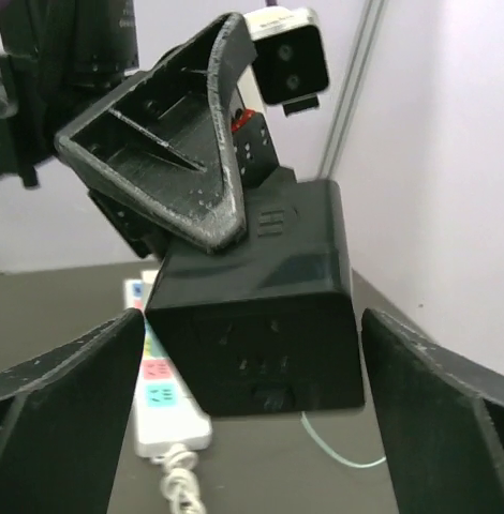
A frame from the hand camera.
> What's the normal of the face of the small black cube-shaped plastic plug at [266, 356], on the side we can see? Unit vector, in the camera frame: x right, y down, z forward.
(-0.12, 0.60, -0.79)
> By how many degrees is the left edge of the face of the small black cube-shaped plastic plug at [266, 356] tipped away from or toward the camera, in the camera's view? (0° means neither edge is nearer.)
8 degrees away from the camera
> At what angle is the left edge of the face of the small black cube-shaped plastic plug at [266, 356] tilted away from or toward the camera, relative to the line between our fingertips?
6 degrees away from the camera
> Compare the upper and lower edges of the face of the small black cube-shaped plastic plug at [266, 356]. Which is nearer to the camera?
the upper edge
